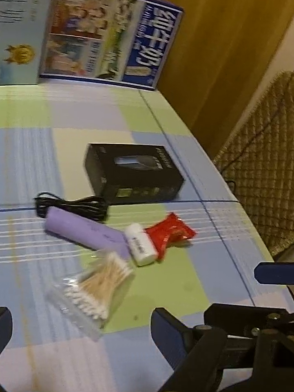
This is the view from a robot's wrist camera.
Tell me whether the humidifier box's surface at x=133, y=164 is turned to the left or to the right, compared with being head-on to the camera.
right
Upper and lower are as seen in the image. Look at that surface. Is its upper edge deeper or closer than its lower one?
deeper
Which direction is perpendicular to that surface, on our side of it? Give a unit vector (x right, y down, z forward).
x=0.36, y=-0.65, z=-0.67
